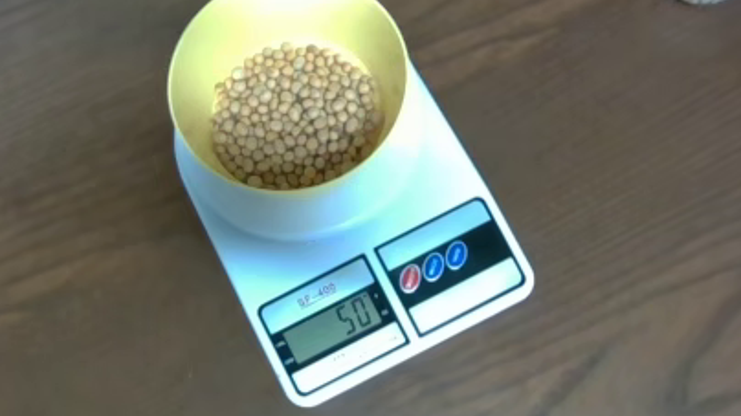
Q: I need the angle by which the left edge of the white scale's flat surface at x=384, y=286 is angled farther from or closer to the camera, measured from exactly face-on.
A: 6 deg closer
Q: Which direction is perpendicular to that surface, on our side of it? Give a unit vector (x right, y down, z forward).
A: [0.08, -0.22, -0.97]
